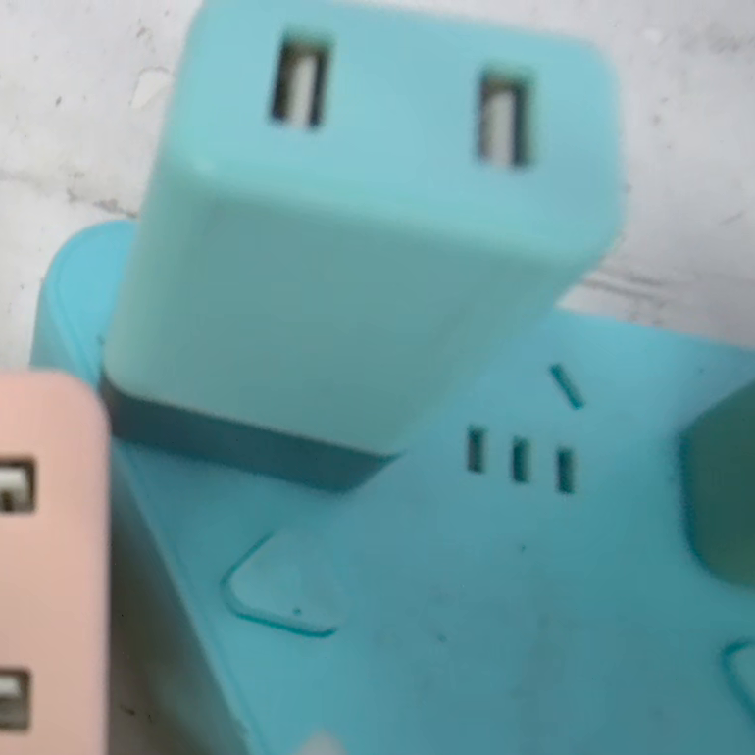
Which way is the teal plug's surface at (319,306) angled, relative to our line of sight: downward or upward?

down

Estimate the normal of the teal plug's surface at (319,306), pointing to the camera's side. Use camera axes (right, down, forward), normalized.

x=-0.02, y=0.78, z=-0.63

